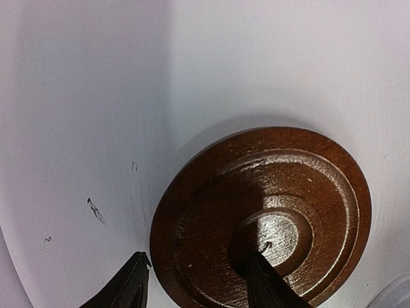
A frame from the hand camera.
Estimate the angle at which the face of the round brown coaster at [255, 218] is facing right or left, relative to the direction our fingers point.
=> Left by 1 degree.
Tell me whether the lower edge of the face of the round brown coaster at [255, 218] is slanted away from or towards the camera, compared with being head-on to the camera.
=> Away.
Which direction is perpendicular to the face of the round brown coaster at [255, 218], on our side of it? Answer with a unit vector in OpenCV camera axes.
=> [0.01, 0.14, -0.99]
